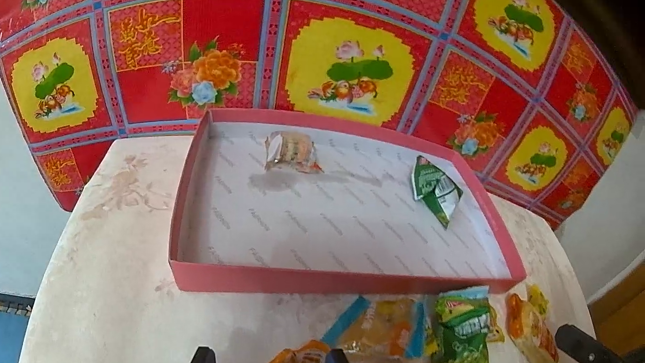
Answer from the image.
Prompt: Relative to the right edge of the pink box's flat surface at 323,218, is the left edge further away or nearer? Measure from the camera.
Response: Nearer

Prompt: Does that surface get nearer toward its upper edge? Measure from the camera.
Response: No

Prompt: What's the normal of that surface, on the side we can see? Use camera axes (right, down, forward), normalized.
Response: [0.26, -0.74, -0.62]

